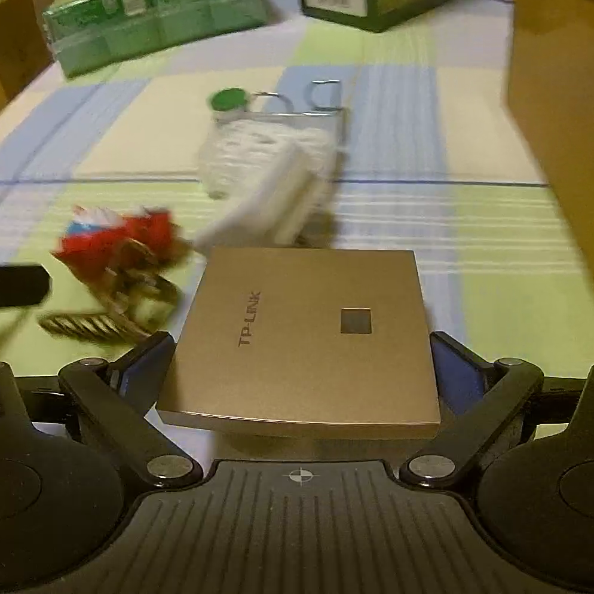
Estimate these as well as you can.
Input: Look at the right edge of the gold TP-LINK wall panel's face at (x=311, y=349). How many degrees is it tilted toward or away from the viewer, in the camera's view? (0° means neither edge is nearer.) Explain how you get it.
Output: Normal (right, down, forward): x=-0.03, y=-0.67, z=-0.74
Result: 0 degrees.
